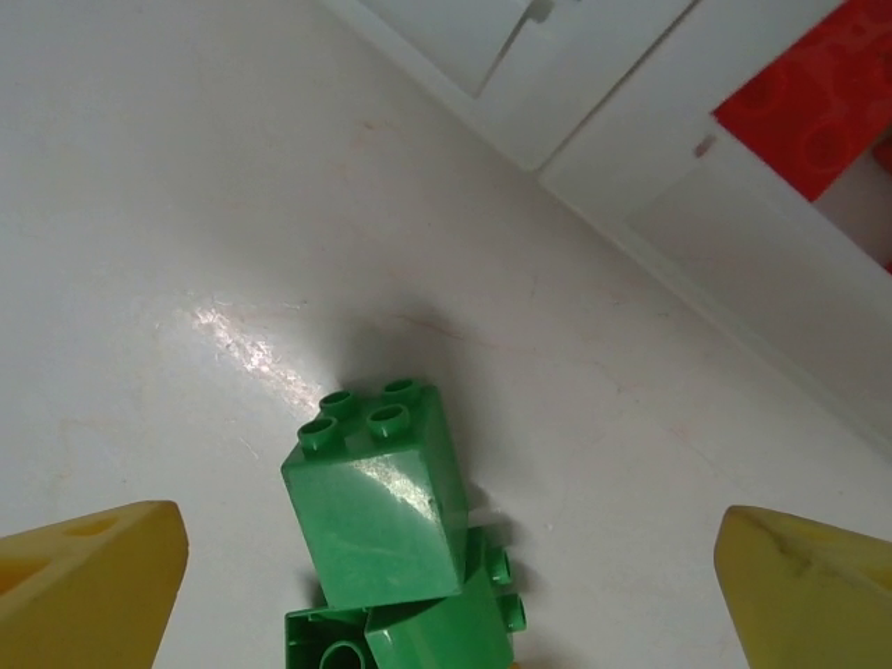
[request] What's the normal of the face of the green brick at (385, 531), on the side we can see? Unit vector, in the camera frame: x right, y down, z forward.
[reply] [-0.08, 0.27, -0.96]
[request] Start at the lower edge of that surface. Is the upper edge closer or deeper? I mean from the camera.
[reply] Closer.
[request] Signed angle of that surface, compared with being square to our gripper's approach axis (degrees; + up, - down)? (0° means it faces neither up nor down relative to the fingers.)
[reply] 11
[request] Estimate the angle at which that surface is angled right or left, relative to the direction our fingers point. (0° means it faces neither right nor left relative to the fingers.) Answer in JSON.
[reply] {"direction": "left", "degrees": 4}
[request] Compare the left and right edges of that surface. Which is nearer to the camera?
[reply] Right.
